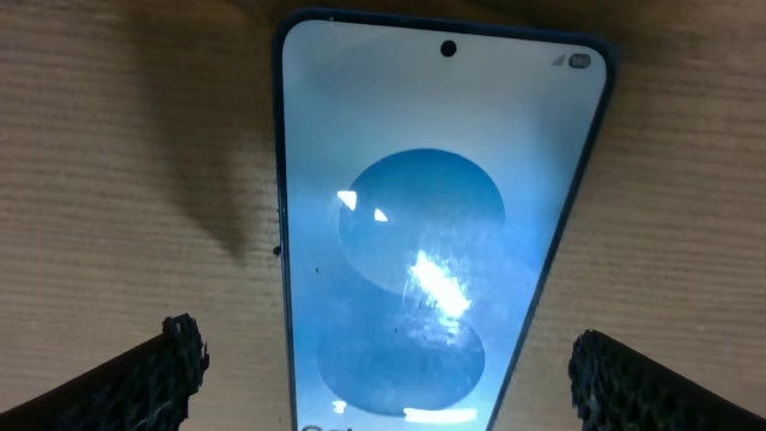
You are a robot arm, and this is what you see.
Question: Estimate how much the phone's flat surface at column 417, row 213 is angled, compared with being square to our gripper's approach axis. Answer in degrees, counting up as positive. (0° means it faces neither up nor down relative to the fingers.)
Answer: -1

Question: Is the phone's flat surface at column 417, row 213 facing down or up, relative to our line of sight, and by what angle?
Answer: 27° down

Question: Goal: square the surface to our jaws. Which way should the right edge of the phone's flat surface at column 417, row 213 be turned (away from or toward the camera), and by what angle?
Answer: Turn it 1° away from the camera

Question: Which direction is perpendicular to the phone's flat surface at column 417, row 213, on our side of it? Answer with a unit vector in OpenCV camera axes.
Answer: (-0.02, 0.46, -0.89)

